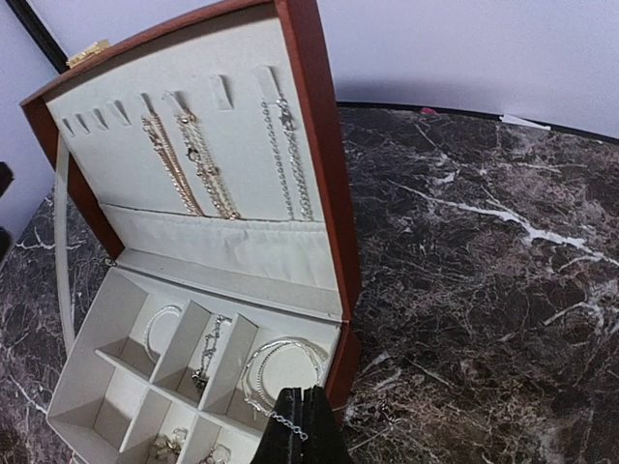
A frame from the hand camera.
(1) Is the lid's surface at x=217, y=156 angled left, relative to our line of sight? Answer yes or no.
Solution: yes
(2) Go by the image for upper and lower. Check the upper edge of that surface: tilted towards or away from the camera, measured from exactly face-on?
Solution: towards
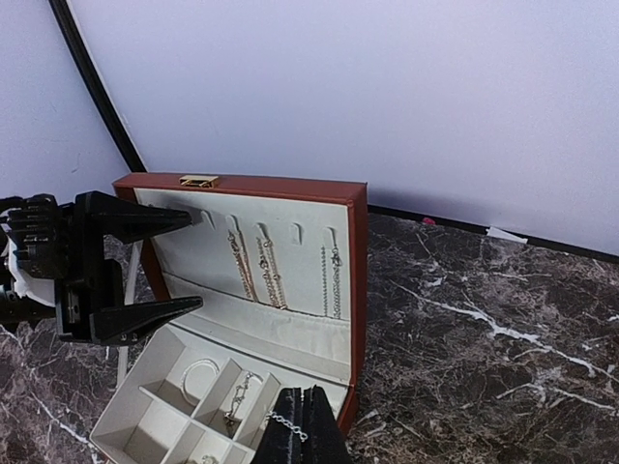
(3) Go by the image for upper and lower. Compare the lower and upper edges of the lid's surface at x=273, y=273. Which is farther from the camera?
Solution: lower
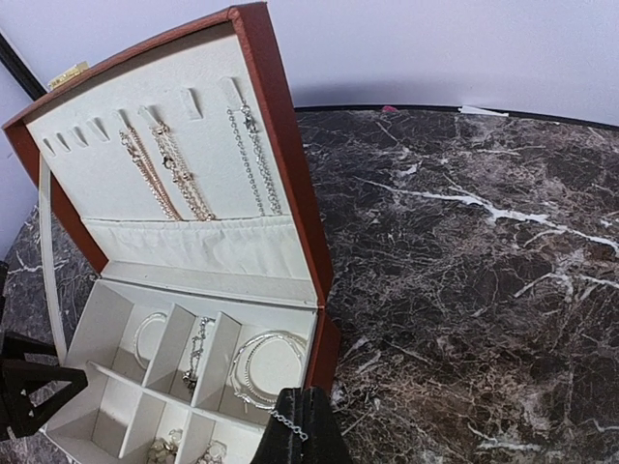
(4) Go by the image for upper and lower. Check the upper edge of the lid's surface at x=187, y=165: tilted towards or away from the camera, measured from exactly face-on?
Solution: towards
